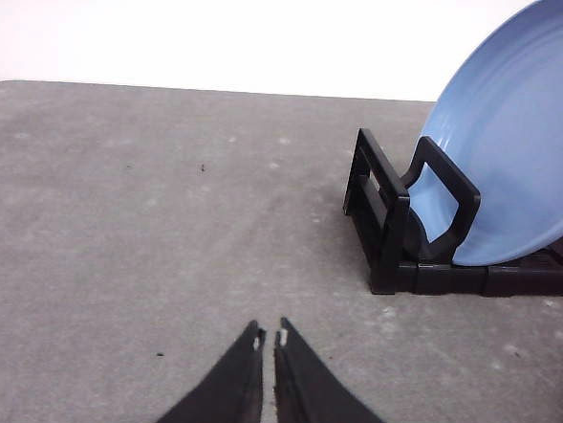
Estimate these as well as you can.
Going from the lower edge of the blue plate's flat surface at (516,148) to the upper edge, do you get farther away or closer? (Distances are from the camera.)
farther away
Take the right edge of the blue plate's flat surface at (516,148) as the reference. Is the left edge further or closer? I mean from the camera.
further
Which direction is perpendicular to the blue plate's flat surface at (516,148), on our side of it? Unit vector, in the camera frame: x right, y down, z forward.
[-0.90, -0.34, -0.27]
